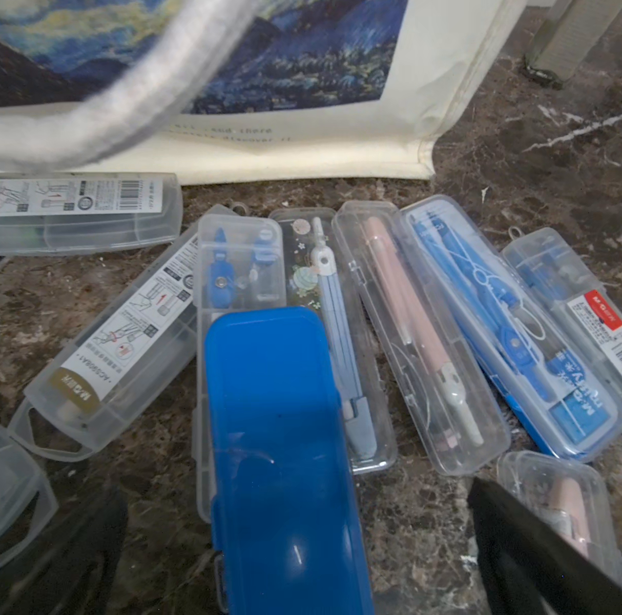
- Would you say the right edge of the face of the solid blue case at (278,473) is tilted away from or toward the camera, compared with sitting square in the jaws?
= Away
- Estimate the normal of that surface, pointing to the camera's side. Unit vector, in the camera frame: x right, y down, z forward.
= (0.22, -0.24, -0.95)
